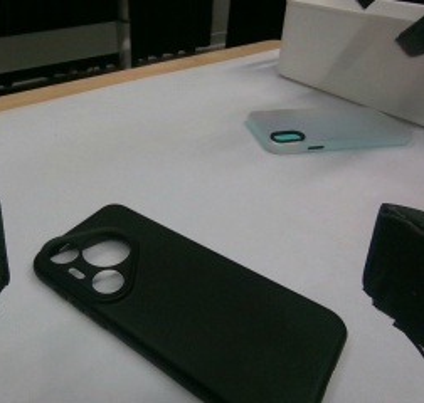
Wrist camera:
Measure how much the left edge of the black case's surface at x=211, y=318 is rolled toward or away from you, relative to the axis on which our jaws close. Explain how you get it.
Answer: Normal (right, down, forward): x=0.11, y=-0.78, z=-0.61
Line between the fingertips: x=0.99, y=0.01, z=0.16
Result: 0 degrees
